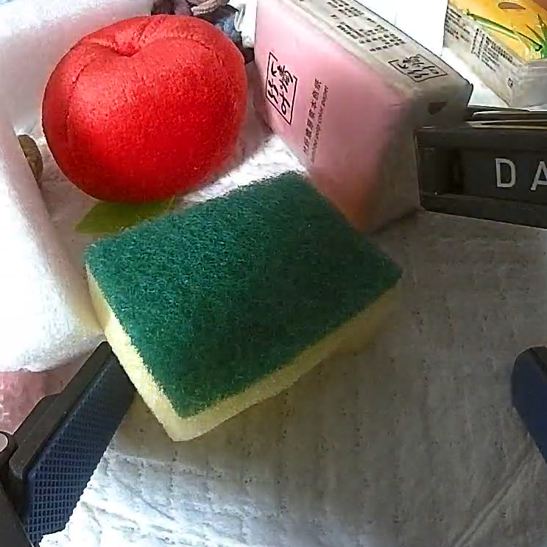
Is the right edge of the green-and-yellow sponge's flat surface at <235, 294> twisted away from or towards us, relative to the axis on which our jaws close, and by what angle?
Away by 20 degrees
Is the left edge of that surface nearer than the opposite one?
Yes
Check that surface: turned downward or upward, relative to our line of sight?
Up
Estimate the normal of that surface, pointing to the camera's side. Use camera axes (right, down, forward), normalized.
x=0.26, y=-0.49, z=-0.83
